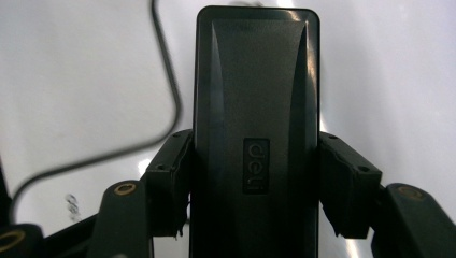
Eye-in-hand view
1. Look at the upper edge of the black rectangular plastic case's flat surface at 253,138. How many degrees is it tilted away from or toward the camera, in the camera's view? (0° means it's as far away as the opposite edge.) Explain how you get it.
Normal (right, down, forward): x=-0.03, y=-0.06, z=-1.00
Result: 1 degree away
